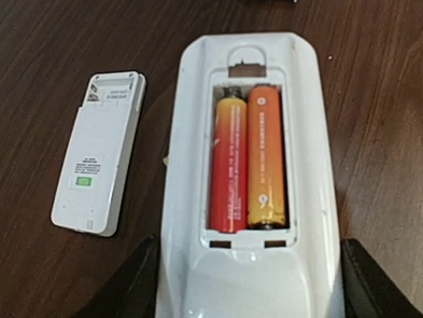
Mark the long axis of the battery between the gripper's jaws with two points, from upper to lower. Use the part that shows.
(232, 87) and (227, 232)

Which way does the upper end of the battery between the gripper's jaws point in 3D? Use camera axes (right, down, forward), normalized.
(0.06, -0.91, 0.42)

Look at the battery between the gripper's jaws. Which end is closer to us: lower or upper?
lower

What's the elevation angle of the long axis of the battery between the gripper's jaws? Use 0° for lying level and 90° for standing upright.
5°

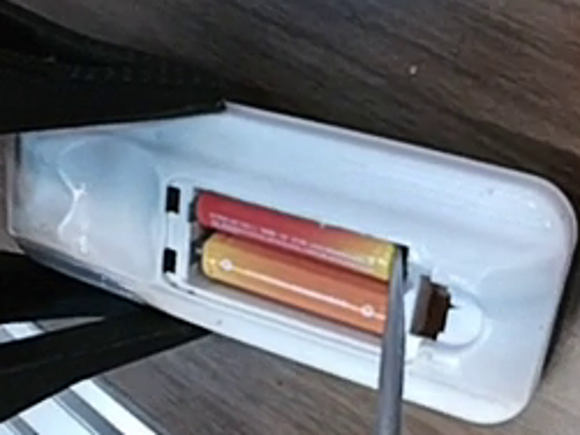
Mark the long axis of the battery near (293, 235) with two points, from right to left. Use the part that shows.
(393, 263) and (194, 207)

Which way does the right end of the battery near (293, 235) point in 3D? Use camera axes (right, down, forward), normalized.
(0.90, 0.25, -0.36)

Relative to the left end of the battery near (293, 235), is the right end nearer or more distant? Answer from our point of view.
nearer

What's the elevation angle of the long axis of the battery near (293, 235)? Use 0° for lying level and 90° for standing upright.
11°

